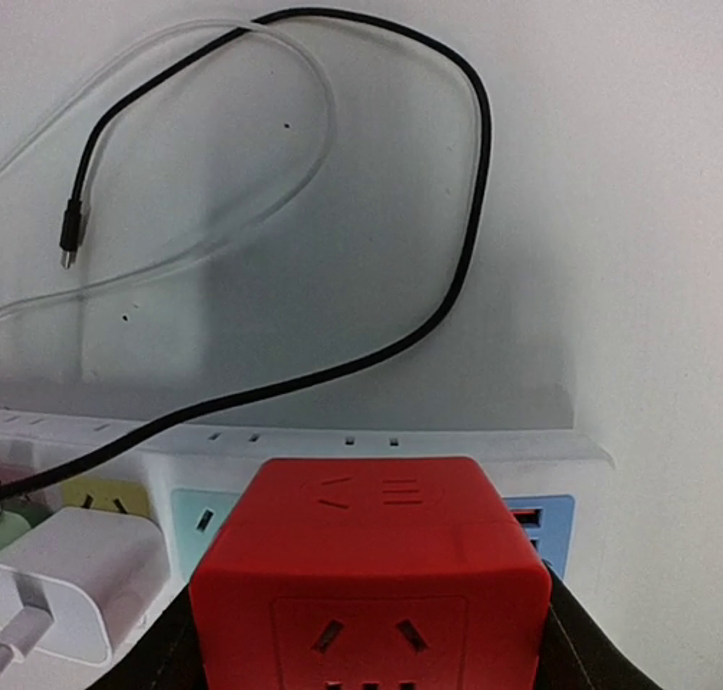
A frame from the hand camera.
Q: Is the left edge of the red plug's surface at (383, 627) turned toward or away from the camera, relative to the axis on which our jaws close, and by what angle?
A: Toward the camera by 1°.
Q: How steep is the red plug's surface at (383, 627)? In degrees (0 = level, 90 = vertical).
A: 1°.
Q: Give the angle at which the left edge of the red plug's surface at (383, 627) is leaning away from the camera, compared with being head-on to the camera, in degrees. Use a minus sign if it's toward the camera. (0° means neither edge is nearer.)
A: -3
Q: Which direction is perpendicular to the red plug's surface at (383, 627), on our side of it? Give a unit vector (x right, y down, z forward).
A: [0.01, 0.04, -1.00]
